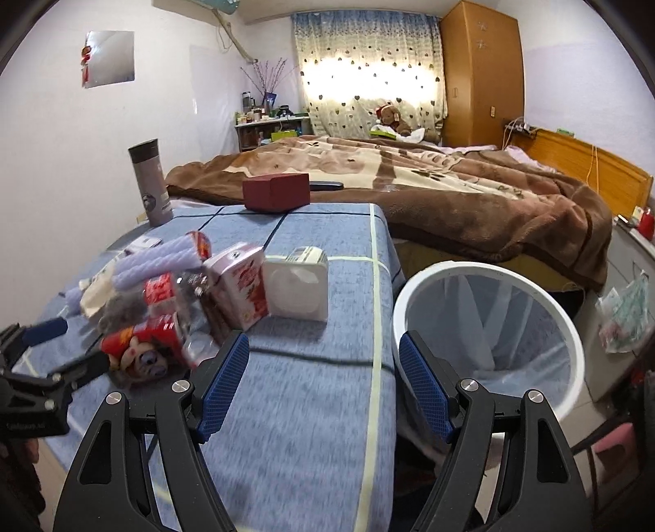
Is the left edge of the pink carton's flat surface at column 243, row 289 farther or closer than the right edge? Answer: Closer
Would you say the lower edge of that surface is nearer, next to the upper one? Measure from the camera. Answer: Nope
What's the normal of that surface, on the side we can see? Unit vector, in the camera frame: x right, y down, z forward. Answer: [0.80, 0.27, -0.54]
